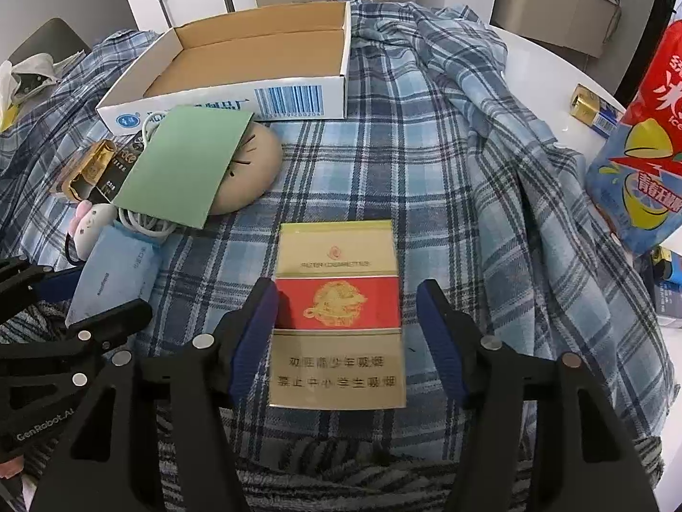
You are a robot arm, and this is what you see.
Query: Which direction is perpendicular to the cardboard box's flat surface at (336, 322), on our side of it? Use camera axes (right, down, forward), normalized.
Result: (-0.05, -0.42, -0.91)
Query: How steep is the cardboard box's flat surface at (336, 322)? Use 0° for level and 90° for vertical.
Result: 1 degree
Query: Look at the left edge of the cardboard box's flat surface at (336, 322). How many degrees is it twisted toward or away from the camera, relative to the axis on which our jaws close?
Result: Away by 3 degrees
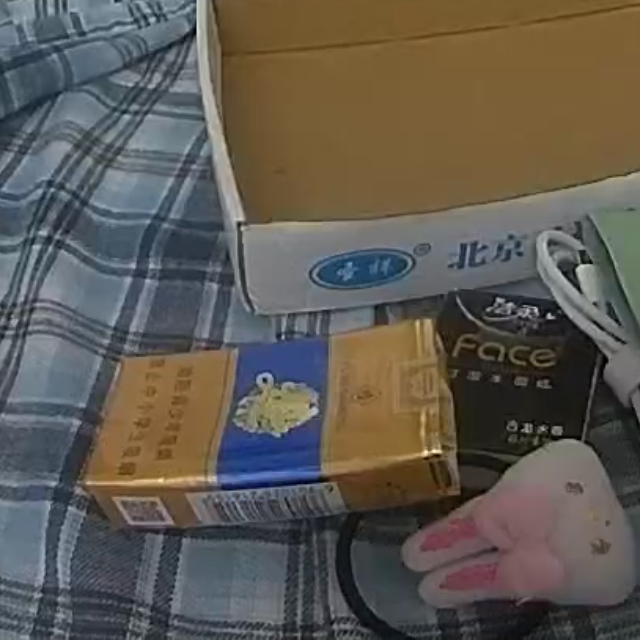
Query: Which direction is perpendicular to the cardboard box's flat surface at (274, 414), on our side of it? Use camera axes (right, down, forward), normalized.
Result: (-0.24, -0.74, -0.63)
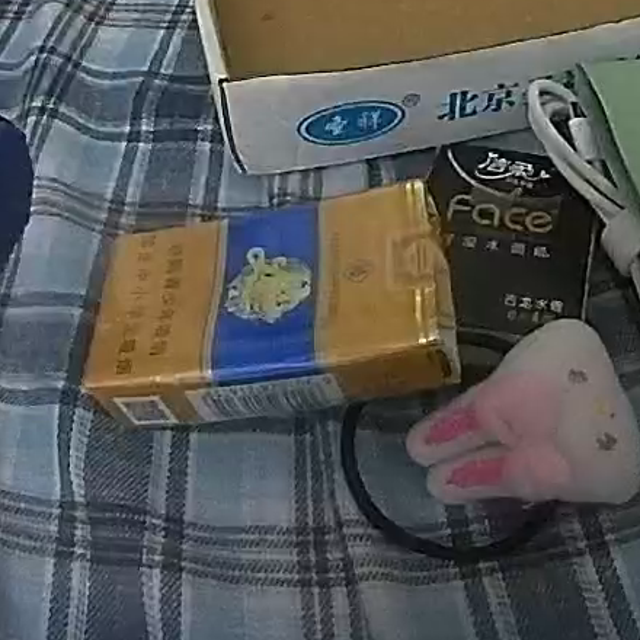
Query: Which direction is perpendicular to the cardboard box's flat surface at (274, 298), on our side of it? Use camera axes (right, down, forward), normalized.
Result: (-0.29, -0.58, -0.76)
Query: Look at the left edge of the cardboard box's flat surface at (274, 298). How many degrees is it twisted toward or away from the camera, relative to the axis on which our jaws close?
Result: Away by 15 degrees
